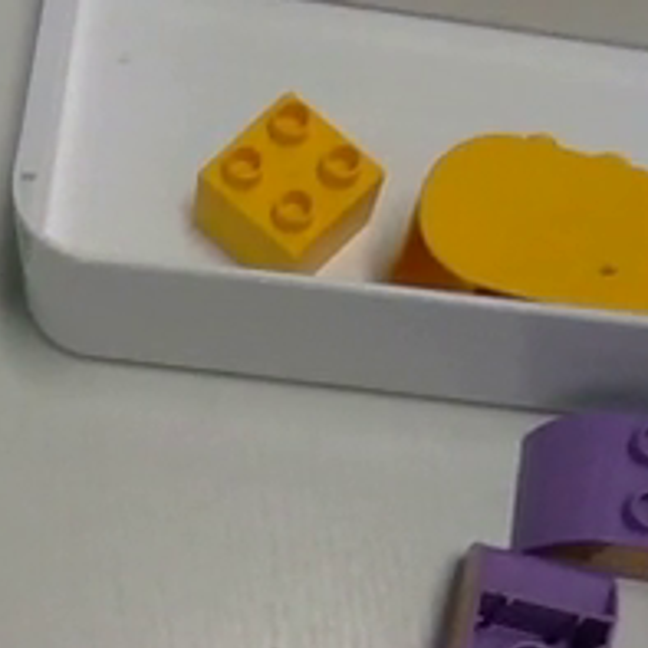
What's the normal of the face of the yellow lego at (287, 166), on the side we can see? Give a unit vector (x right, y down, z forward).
x=0.13, y=-0.49, z=-0.86
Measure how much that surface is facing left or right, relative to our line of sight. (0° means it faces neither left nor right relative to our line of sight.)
7 deg right
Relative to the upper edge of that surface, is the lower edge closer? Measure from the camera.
yes
